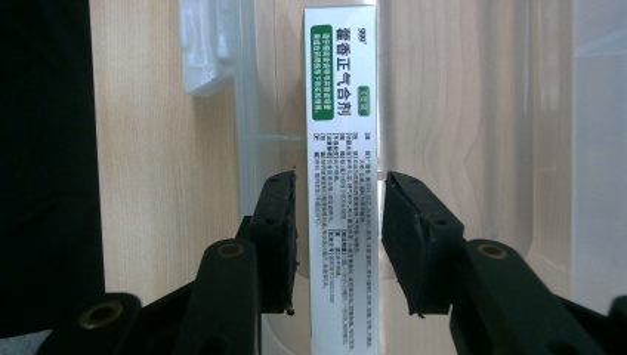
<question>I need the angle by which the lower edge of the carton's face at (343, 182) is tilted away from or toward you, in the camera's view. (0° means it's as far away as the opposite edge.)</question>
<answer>Away from me by 4 degrees</answer>
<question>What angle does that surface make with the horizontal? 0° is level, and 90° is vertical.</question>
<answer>1 degree</answer>
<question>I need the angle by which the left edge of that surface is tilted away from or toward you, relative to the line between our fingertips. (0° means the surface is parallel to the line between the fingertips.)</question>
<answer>0 degrees</answer>
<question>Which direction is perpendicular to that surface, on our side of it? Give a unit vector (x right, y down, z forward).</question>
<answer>(0.00, 0.05, -1.00)</answer>
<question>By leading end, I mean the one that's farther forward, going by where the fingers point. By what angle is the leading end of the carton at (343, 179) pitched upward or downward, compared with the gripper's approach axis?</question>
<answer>Upward by 75 degrees</answer>
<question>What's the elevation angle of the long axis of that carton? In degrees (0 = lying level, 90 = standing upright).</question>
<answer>0 degrees</answer>
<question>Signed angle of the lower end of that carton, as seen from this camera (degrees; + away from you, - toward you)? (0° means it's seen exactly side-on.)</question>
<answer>4</answer>
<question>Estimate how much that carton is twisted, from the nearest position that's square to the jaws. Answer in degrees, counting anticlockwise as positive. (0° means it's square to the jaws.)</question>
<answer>3</answer>
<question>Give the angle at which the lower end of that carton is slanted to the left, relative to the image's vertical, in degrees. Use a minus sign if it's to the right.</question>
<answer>-2</answer>
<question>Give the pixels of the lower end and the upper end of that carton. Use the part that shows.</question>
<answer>(349, 354) and (337, 5)</answer>
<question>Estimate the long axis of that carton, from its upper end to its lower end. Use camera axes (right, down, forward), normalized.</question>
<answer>(0.04, 1.00, 0.05)</answer>
